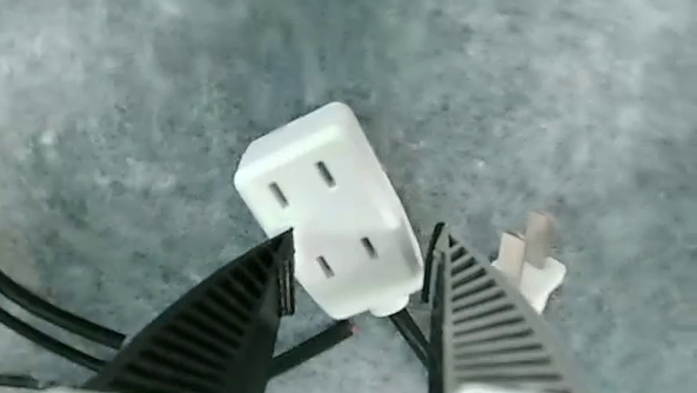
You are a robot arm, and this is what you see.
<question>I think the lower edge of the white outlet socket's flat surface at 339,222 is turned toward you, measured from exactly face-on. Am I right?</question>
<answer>No</answer>
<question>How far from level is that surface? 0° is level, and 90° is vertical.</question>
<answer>1 degree</answer>
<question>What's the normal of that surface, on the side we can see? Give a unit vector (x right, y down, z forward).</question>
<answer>[-0.03, 0.43, -0.90]</answer>
